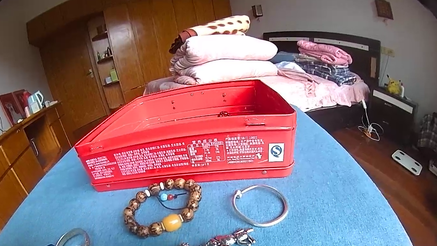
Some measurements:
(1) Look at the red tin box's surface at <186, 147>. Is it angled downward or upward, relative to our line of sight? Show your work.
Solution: Normal (right, down, forward): [-0.03, 0.33, -0.94]
Result: down
